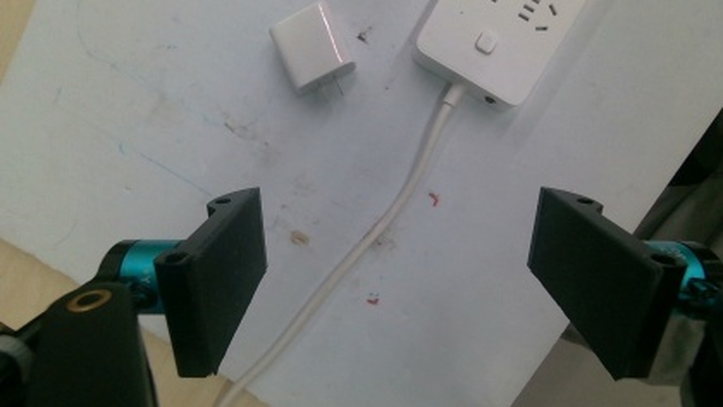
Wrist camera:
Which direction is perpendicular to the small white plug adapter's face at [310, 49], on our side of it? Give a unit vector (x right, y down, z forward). [-0.08, 0.11, -0.99]
